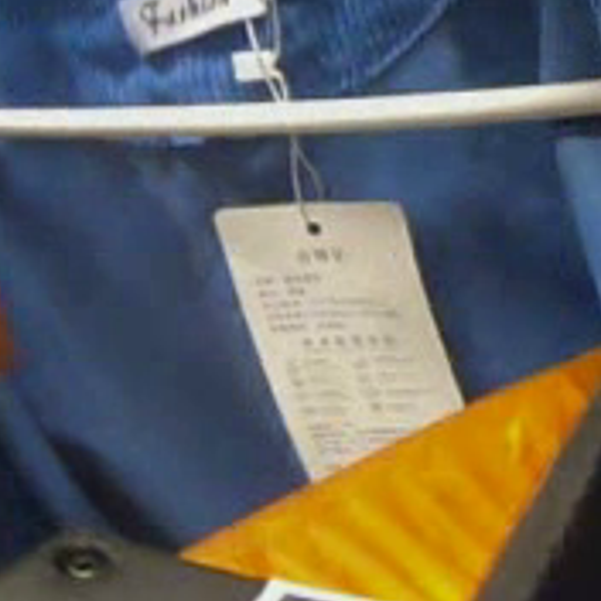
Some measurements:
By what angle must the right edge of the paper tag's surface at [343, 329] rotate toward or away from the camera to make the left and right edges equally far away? Turn it away from the camera by 20°.
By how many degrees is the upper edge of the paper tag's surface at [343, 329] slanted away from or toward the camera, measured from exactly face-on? Toward by 23°.
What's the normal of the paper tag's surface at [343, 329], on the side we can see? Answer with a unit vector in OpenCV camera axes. x=-0.36, y=0.35, z=-0.87
